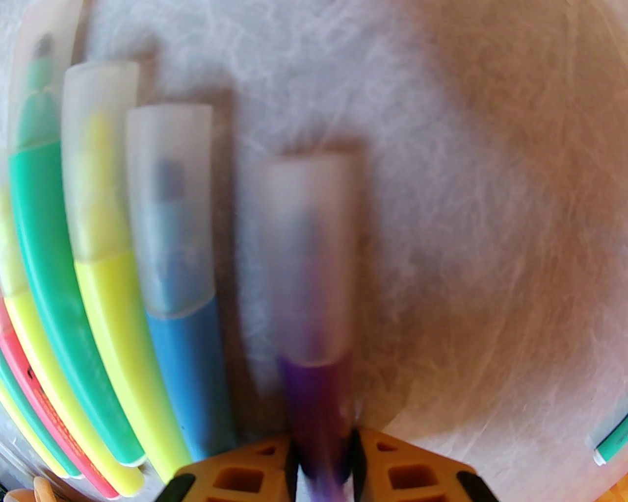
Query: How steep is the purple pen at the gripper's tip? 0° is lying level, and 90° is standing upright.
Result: 8°.
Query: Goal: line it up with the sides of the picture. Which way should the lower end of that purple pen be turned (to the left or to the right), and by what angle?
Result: Turn it to the left by 4°.
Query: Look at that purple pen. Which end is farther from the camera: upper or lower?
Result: The lower end.
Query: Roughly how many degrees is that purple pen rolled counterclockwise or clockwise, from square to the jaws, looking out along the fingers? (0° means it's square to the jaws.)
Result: Counterclockwise by 3°.
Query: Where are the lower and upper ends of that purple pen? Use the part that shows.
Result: (327, 500) and (301, 154)
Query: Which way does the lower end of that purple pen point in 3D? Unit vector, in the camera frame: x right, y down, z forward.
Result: x=0.06, y=0.97, z=0.23
